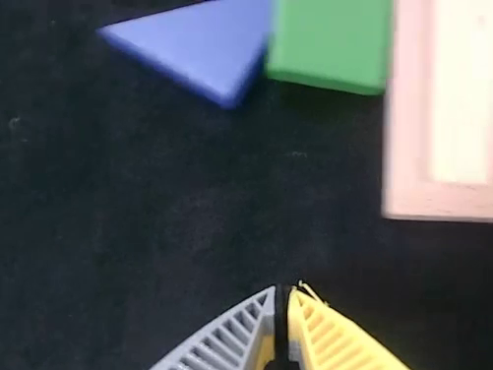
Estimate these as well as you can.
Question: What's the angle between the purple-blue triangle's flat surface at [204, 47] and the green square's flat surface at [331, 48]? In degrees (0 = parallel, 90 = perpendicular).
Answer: 6°.

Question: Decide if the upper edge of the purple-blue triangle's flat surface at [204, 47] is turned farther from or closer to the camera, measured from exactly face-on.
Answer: Farther.

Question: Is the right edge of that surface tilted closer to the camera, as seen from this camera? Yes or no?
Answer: Yes.

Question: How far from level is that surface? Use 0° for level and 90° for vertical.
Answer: 4°.

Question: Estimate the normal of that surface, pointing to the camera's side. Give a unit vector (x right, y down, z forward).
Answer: x=-0.13, y=-0.24, z=-0.96

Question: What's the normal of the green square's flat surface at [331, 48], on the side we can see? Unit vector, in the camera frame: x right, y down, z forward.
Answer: x=-0.05, y=-0.18, z=-0.98

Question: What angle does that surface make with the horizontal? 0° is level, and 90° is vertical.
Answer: 6°.

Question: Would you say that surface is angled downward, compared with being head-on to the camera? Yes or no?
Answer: No.

